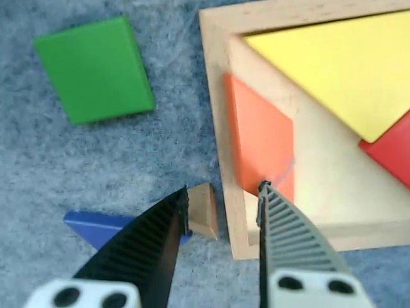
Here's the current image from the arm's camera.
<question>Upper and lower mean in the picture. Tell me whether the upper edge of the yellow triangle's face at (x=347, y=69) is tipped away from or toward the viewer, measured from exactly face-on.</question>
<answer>Toward the viewer.</answer>
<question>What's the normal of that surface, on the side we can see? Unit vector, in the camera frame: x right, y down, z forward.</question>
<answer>[-0.04, 0.45, -0.89]</answer>
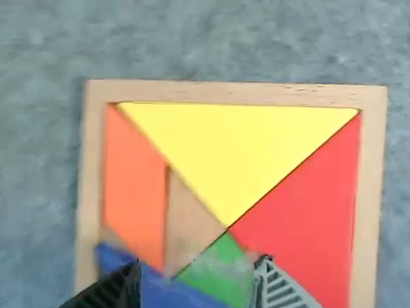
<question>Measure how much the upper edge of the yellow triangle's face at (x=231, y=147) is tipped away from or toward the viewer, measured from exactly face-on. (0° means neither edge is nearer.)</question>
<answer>Away from the viewer by 12 degrees.</answer>
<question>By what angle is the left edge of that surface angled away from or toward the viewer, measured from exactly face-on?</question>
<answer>Toward the viewer by 4 degrees.</answer>
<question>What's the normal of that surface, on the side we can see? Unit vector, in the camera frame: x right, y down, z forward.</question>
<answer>[0.00, -0.19, -0.98]</answer>
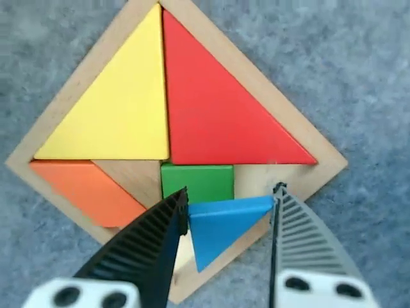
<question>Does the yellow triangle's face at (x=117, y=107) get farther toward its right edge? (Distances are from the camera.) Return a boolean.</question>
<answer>False</answer>
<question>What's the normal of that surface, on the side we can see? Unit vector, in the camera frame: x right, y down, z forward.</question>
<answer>[-0.08, 0.25, -0.97]</answer>
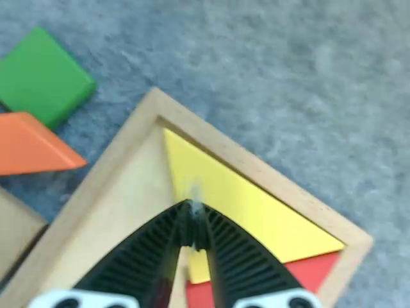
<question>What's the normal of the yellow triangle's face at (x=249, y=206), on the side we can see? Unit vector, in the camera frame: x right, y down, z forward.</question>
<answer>[-0.01, -0.03, -1.00]</answer>
